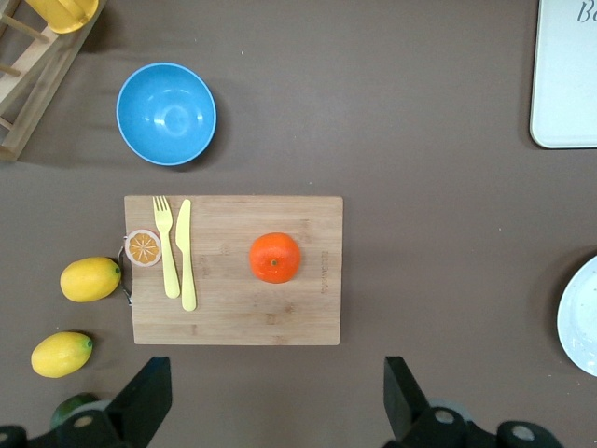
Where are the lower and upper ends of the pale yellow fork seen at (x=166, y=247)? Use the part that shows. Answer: (x=172, y=298) and (x=160, y=195)
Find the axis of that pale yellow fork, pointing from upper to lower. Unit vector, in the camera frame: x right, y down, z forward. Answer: x=0.06, y=0.99, z=0.13
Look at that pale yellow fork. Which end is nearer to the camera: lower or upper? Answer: Upper.
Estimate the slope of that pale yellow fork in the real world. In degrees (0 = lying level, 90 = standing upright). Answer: 0 degrees.
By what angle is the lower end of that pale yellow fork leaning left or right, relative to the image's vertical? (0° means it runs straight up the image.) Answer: Right by 6 degrees.
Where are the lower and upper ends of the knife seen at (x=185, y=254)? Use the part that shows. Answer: (x=190, y=310) and (x=181, y=199)
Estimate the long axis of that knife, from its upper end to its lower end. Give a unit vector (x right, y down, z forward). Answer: x=0.03, y=0.99, z=0.13
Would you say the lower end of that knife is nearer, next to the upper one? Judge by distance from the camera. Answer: No.
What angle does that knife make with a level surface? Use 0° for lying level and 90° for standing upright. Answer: 0 degrees.
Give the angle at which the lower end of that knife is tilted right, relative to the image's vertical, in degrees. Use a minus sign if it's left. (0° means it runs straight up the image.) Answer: 4
